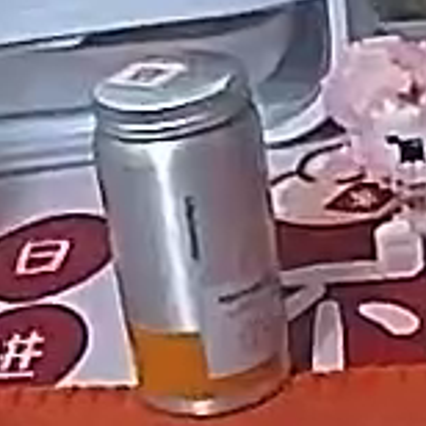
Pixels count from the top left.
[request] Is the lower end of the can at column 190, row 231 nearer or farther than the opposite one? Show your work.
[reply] Ends: lower column 213, row 409; upper column 169, row 54
Axis, upper to lower (right, down, forward): x=0.12, y=0.92, z=0.37
Result: farther
